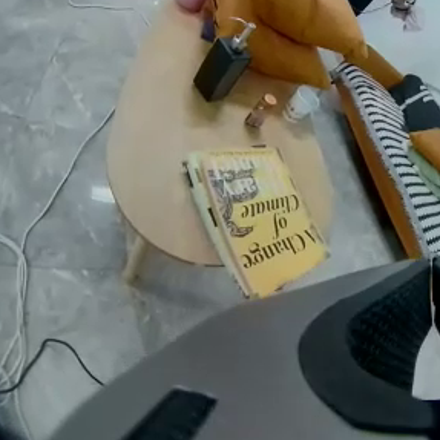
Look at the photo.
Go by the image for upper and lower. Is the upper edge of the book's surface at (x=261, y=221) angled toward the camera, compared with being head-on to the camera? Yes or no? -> no
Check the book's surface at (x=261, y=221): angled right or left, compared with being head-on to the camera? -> right
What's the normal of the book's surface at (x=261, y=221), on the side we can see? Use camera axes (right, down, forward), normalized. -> [0.30, -0.36, -0.88]
